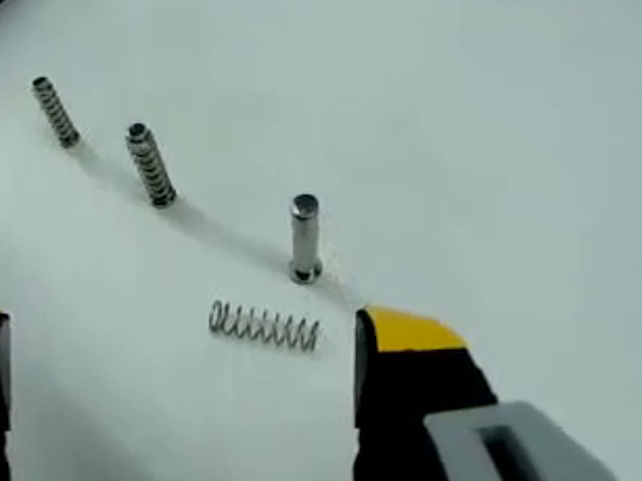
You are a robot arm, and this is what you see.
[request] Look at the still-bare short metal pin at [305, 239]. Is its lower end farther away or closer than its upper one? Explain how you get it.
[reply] Ends: lower [305, 283]; upper [304, 195]
Axis, upper to lower (right, down, forward): x=-0.01, y=0.53, z=0.84
Result: Farther away
